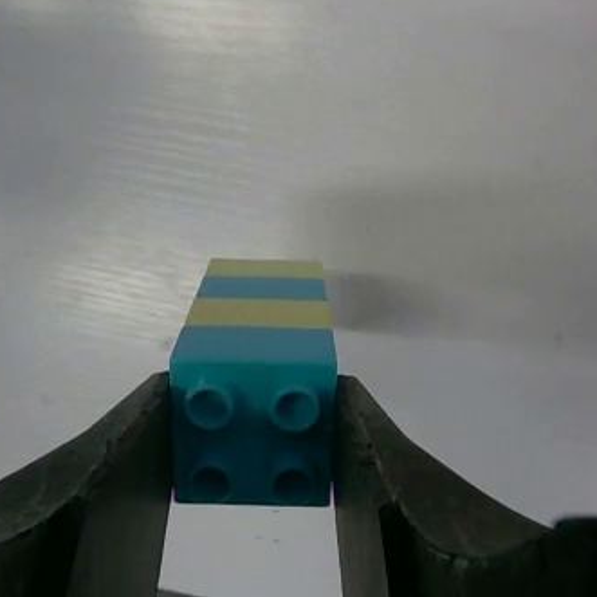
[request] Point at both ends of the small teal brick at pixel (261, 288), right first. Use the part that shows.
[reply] (325, 289) and (197, 286)
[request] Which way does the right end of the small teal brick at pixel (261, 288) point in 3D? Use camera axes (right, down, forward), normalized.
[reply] x=1.00, y=0.03, z=0.01
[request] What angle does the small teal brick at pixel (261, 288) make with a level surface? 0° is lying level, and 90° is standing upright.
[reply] 8 degrees
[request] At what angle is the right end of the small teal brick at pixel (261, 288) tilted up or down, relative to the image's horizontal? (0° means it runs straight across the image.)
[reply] 2 degrees down
